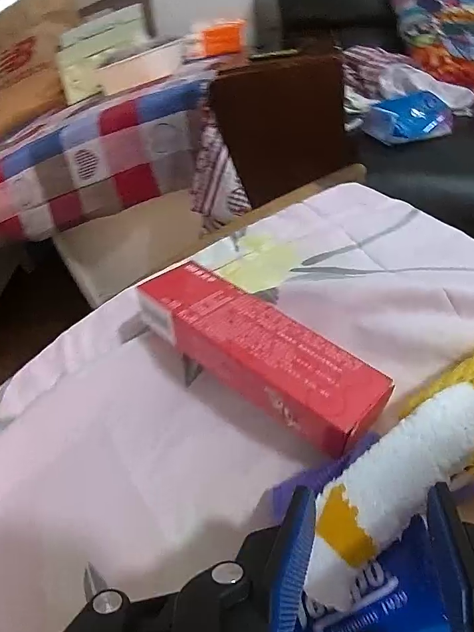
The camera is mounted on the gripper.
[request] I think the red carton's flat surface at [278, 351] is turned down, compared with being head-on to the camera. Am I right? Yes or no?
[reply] no
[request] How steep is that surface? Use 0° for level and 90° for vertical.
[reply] 17°
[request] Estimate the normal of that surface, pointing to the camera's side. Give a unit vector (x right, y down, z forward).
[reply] (0.01, -0.79, -0.62)
